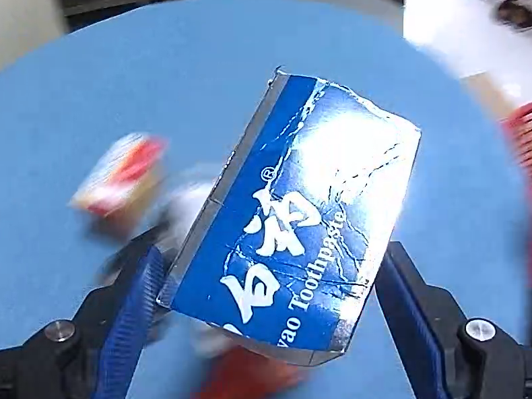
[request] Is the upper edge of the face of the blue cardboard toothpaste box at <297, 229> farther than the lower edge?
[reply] Yes
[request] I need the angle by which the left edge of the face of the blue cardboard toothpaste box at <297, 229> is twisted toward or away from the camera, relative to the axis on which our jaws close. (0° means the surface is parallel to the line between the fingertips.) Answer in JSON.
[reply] {"direction": "away", "degrees": 1}
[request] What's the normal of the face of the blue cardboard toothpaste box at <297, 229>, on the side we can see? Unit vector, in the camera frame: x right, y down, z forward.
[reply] (-0.01, -0.32, -0.95)
